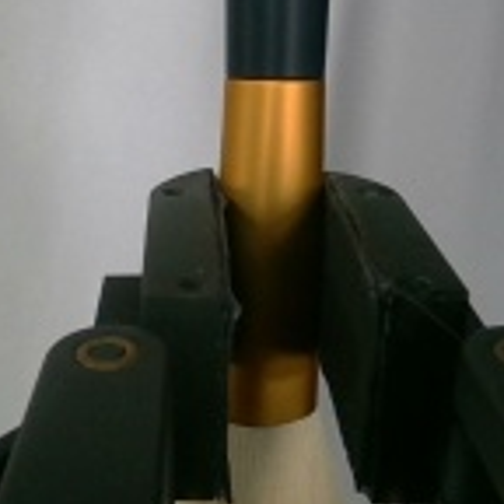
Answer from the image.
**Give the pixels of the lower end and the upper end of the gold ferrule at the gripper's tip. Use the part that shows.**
(278,426) and (273,81)

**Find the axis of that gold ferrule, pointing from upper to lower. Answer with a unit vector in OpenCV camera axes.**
(0.02, 0.96, 0.28)

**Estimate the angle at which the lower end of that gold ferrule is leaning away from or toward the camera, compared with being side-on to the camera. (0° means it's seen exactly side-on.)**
away by 17°

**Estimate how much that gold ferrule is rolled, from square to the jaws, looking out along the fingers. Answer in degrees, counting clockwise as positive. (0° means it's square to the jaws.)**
-2

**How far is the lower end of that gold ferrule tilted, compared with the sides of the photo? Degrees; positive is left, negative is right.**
-1

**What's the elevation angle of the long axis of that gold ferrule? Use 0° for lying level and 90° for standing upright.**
18°

